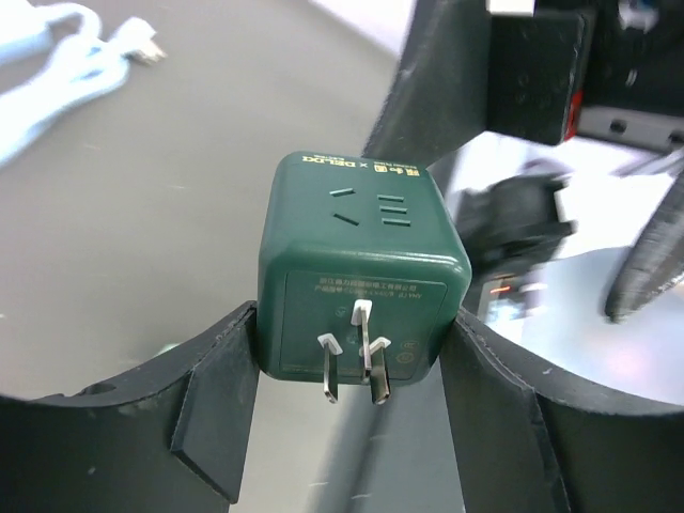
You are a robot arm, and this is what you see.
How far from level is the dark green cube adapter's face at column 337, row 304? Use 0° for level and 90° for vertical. 57 degrees.
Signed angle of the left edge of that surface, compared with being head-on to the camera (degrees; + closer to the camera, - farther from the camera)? 2
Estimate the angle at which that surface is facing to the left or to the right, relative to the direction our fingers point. Right by 4 degrees.
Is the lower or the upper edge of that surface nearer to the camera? Upper.
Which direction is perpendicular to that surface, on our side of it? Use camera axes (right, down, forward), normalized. (0.04, 0.57, -0.82)
